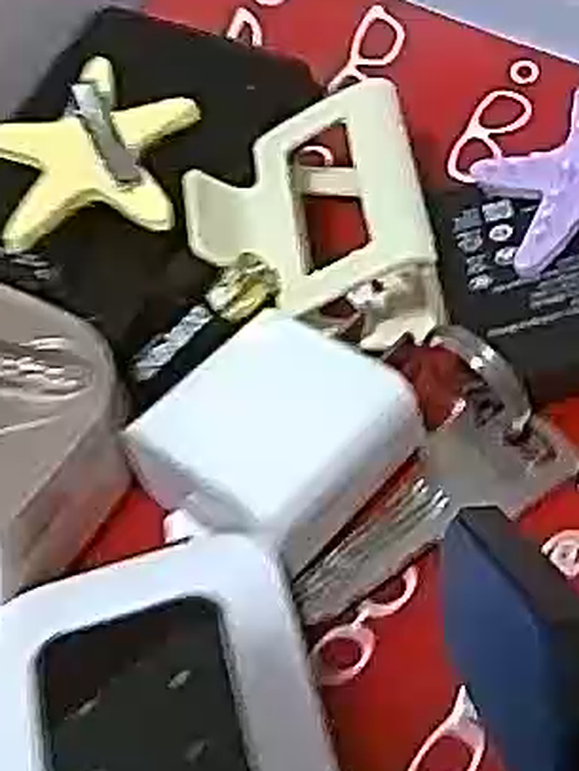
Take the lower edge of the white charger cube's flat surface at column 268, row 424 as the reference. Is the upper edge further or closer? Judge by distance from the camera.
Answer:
further
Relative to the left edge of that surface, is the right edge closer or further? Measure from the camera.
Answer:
closer
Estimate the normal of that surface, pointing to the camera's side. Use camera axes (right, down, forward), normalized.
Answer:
(-0.20, -0.61, -0.77)
